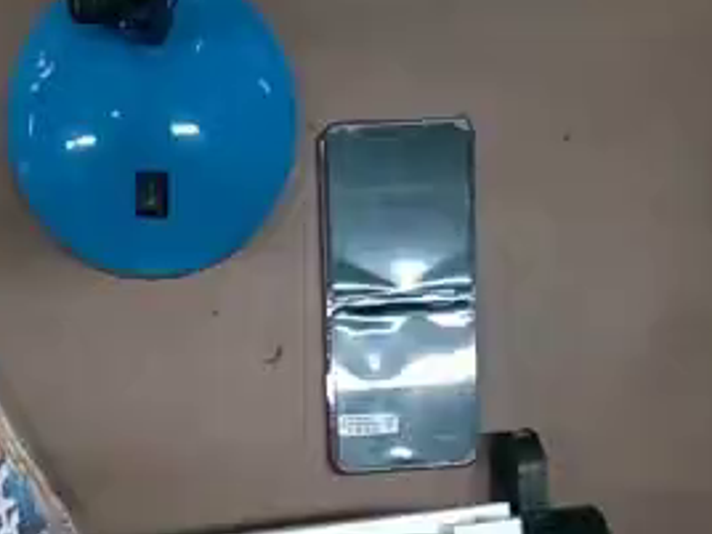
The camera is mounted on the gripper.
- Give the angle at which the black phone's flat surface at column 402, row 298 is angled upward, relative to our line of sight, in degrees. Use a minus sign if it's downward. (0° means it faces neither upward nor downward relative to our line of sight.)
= 6
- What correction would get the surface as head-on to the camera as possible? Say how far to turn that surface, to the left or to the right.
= turn it 13 deg to the left
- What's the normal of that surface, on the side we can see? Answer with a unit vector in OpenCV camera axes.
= (0.19, -0.13, -0.97)
